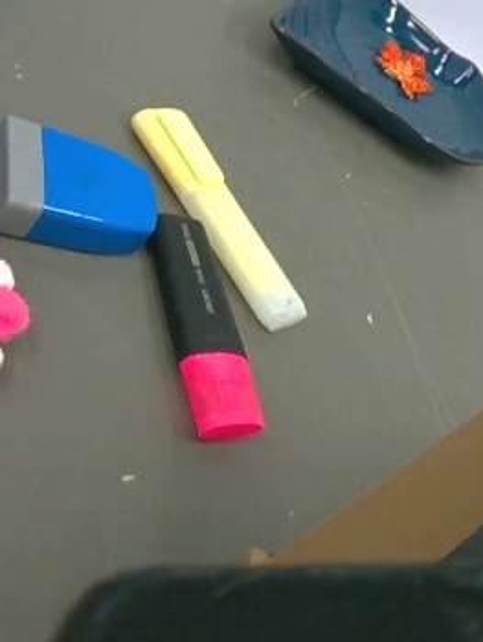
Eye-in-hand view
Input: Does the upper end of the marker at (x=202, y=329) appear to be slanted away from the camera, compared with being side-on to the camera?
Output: Yes.
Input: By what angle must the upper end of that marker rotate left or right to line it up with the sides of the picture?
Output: Turn it 17° right.
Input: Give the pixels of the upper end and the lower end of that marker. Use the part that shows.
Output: (x=167, y=214) and (x=236, y=439)
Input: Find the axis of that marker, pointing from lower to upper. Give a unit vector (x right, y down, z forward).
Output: x=-0.24, y=-0.83, z=0.50
